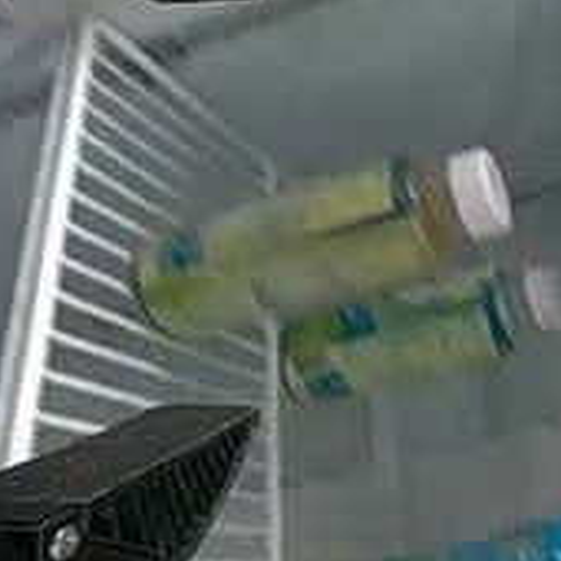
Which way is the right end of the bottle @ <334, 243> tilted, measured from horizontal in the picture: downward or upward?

Upward

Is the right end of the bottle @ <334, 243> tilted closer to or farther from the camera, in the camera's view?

Closer to the camera

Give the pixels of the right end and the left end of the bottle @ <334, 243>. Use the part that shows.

<506, 191> and <139, 301>

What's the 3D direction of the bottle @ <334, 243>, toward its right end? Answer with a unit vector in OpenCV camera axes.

(0.87, -0.25, -0.42)

